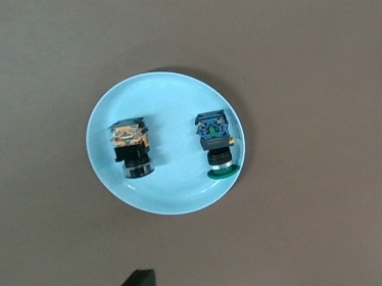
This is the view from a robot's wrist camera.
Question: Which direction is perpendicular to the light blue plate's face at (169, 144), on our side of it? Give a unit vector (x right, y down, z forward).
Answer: (-0.14, 0.36, -0.92)

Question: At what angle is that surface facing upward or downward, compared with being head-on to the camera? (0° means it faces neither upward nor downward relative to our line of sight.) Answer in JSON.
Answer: {"direction": "down", "degrees": 21}

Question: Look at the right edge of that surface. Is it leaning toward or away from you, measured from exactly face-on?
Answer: toward

